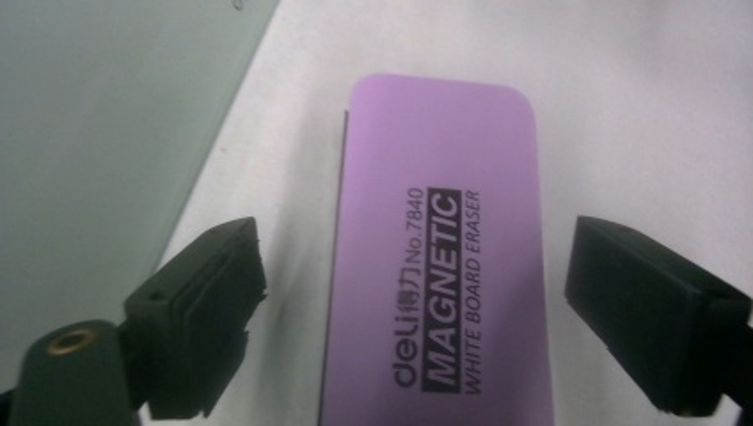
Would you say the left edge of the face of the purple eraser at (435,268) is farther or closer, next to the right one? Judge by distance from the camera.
closer
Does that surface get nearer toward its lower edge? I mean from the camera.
yep
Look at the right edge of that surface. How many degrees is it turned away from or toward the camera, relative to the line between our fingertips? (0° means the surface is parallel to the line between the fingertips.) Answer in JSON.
{"direction": "away", "degrees": 6}
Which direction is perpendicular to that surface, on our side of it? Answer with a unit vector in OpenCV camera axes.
(0.10, -0.28, -0.96)
